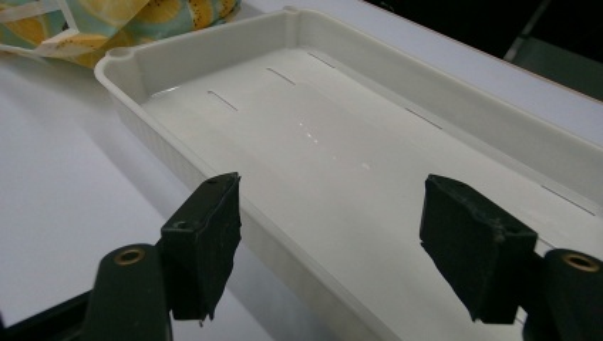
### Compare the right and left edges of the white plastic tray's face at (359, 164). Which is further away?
the right edge

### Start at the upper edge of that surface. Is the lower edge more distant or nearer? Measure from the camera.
nearer

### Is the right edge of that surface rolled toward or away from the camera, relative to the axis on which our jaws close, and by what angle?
7 degrees away from the camera

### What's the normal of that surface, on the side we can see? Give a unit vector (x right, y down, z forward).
[0.13, -0.67, -0.73]

